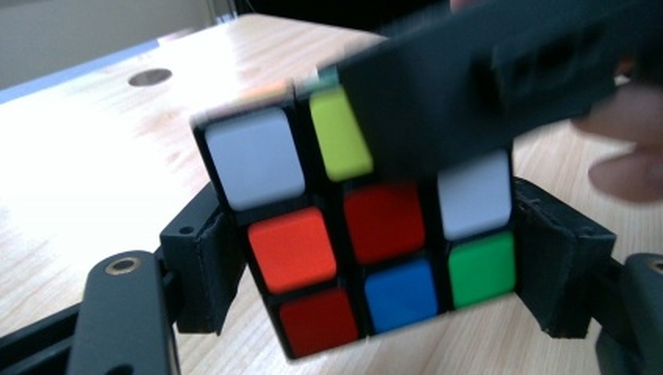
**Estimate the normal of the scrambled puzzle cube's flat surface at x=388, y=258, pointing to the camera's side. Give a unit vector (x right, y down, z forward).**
(0.08, 0.26, -0.96)

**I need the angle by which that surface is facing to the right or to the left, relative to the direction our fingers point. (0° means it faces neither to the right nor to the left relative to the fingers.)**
Right by 5°

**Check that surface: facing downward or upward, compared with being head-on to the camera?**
Down

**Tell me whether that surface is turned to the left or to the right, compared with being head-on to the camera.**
Right

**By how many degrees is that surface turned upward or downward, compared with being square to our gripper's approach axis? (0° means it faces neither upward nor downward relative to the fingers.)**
Up by 2°

